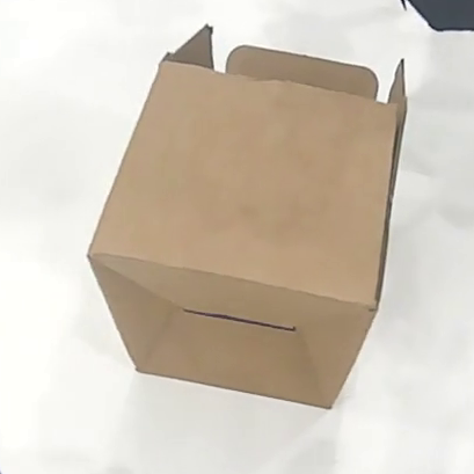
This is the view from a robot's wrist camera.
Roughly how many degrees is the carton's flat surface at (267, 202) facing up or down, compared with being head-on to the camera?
39 degrees up

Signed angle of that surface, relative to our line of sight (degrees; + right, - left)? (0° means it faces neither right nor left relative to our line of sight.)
4

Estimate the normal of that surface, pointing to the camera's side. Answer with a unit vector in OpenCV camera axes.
[0.01, -0.58, -0.81]

